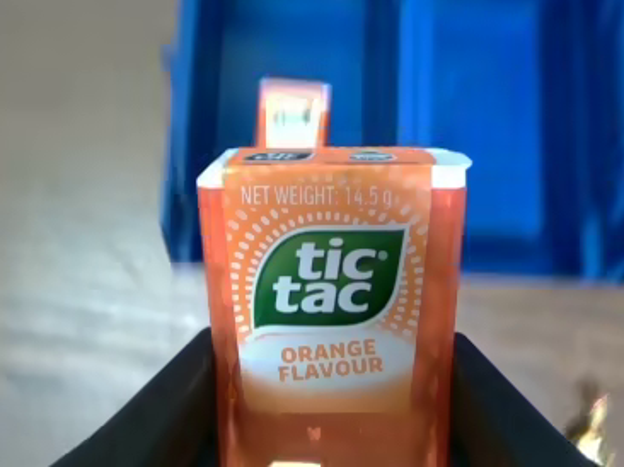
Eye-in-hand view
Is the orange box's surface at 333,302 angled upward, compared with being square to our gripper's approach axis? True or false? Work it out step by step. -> Normal (right, down, forward): (-0.02, 0.26, -0.97)
Fingers: (0.08, -0.56, 0.82)
Result: True
